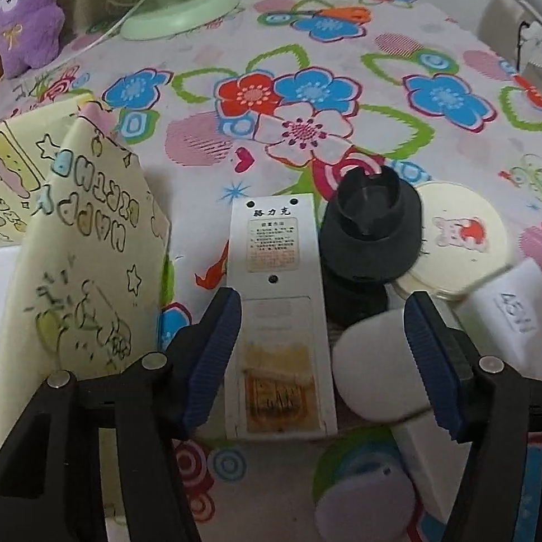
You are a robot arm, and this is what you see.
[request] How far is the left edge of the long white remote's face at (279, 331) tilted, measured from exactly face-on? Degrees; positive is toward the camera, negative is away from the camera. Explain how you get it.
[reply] Normal (right, down, forward): [-0.12, -0.46, -0.88]
Result: -6
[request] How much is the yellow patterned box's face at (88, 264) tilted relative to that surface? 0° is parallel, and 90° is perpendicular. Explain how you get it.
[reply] Normal (right, down, forward): [0.99, -0.12, -0.10]
Other normal: [-0.12, -0.46, -0.88]
Result: 89 degrees
